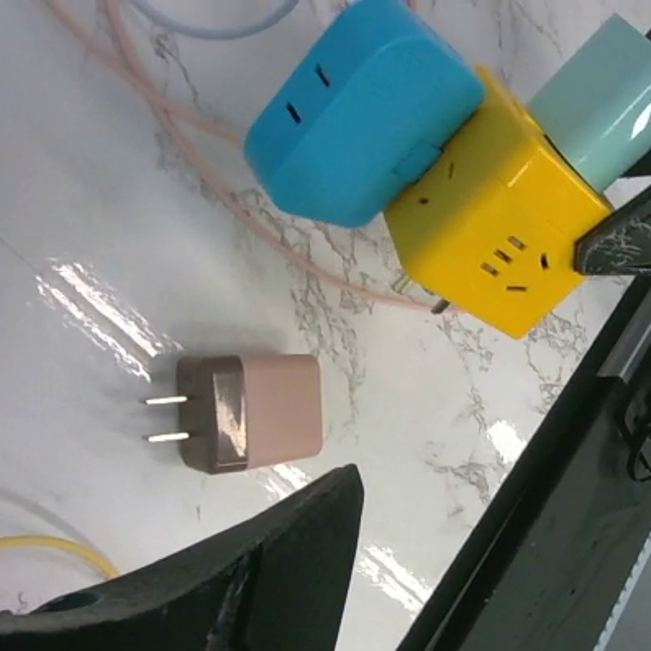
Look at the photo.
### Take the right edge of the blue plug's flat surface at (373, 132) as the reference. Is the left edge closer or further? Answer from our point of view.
Closer

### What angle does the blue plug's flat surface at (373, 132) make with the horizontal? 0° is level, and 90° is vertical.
49 deg

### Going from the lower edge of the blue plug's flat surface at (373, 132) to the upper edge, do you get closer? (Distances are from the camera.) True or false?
True

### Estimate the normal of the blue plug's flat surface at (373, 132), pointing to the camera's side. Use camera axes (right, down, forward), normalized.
(0.45, 0.73, -0.52)

